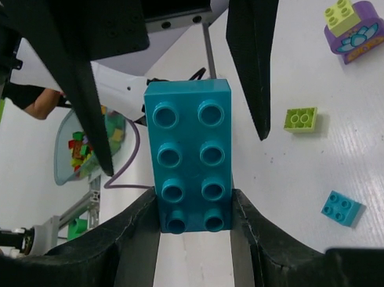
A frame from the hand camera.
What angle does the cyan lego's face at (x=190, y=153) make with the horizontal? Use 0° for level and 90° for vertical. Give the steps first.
Normal (right, down, forward): [-0.03, 0.40, -0.92]
Up: [-0.75, -0.27, -0.61]
Result: 62°
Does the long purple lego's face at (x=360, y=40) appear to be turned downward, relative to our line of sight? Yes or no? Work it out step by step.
Normal (right, down, forward): [0.06, 0.87, -0.49]
Result: Yes
